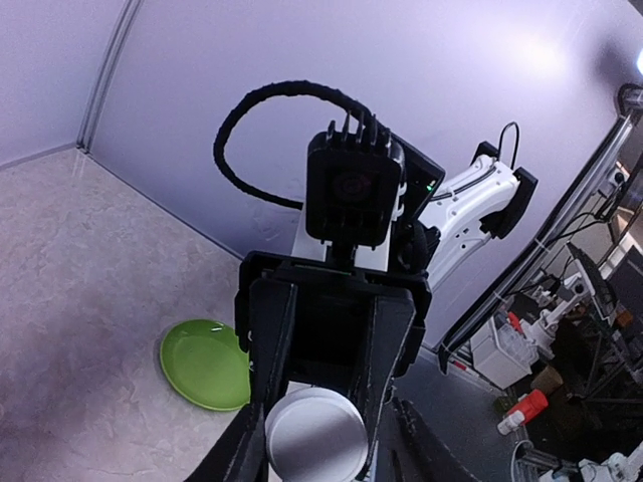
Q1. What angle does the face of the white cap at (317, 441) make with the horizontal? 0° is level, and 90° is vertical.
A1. 46 degrees

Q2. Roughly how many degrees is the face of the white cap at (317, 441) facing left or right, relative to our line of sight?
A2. 4 degrees right

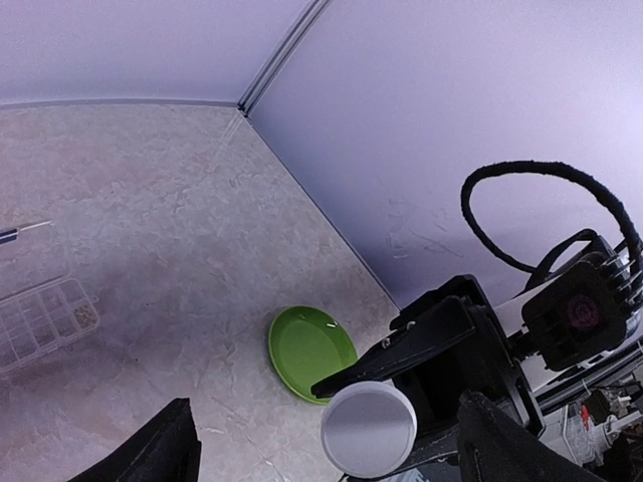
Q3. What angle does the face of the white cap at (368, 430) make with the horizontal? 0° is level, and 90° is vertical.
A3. 54 degrees

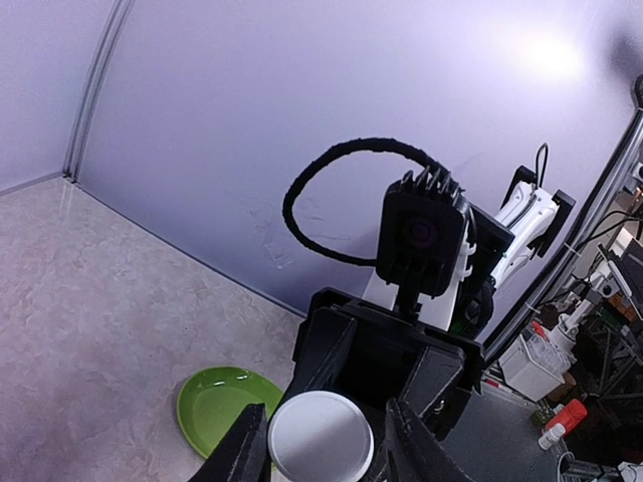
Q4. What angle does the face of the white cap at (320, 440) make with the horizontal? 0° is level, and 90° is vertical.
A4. 43 degrees

